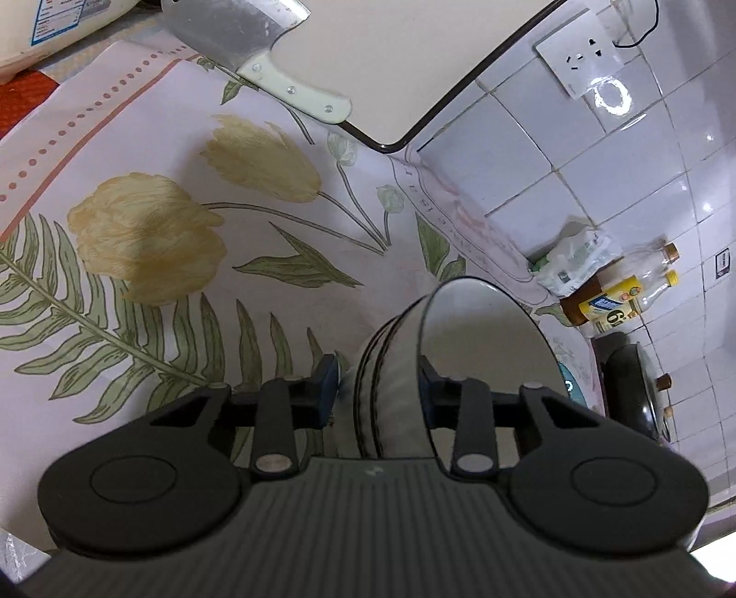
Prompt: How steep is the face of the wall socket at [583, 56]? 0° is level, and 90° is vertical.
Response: 88°

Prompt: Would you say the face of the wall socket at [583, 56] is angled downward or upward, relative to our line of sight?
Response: down

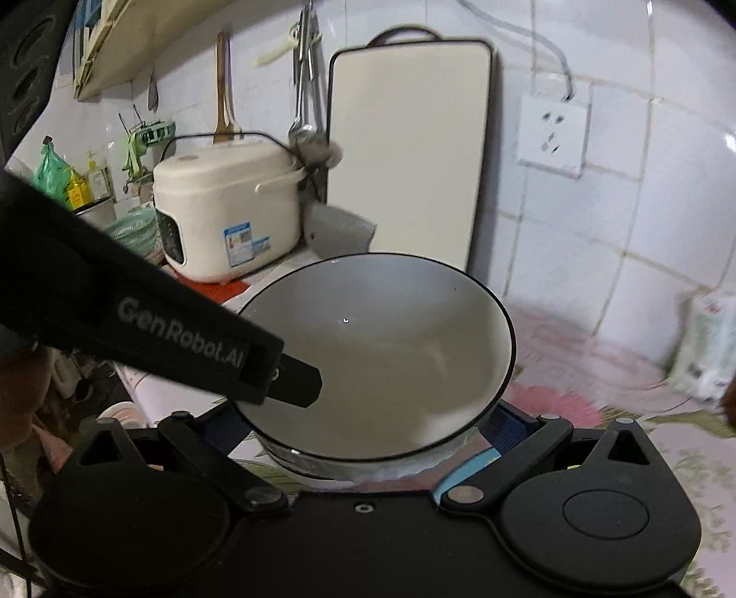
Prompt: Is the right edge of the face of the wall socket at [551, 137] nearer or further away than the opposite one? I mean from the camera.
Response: nearer

